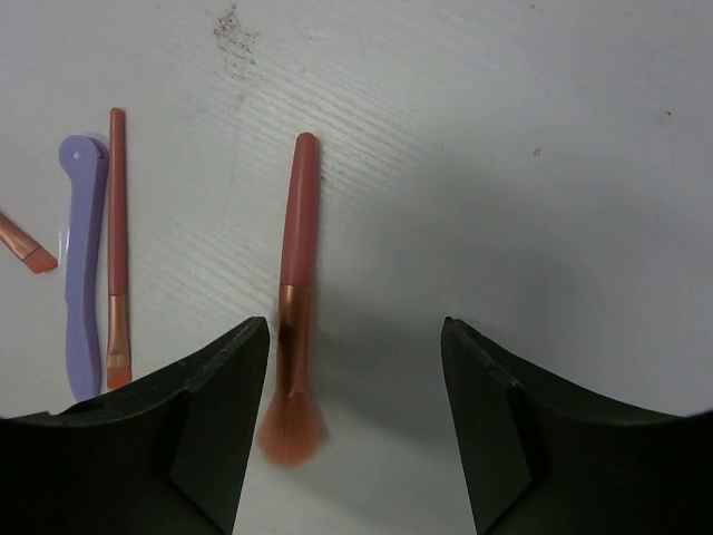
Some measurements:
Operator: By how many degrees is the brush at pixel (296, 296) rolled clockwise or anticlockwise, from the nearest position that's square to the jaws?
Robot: 7 degrees clockwise
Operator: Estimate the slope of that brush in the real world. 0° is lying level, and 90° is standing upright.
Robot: 0 degrees
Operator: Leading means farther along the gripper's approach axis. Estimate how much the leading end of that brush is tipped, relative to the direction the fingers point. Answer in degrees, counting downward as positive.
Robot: -51
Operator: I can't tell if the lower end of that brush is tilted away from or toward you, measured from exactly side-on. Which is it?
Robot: away
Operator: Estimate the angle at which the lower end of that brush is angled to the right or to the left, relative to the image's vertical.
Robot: 4 degrees left
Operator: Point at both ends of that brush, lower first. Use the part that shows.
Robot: (286, 467) and (307, 133)
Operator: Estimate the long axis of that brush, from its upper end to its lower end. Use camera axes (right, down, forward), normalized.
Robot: [-0.09, 0.98, 0.18]
